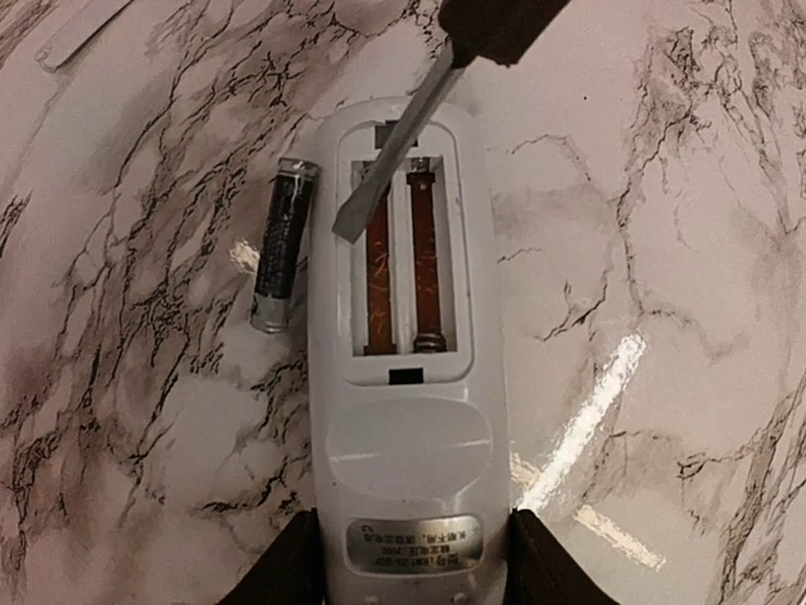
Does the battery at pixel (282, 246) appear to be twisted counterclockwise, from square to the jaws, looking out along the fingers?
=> no
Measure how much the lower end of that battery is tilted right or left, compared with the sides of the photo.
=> 12° left
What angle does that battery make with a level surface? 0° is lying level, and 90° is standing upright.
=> 22°
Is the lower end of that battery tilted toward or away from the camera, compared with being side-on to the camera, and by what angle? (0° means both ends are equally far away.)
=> 9° away from the camera
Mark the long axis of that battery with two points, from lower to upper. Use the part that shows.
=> (265, 332) and (303, 160)
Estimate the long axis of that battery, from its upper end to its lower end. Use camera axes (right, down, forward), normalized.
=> x=-0.26, y=0.94, z=0.22
